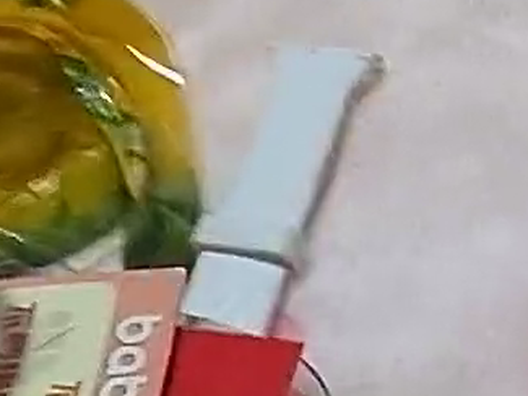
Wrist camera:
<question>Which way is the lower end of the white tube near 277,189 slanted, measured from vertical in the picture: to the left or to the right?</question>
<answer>to the left</answer>
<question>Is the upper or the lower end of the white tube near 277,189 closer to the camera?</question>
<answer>the lower end</answer>
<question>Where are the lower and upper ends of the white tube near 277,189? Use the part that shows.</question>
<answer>216,340 and 336,39</answer>
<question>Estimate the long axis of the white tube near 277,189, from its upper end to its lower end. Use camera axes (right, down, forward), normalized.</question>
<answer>[-0.30, 0.72, -0.63]</answer>
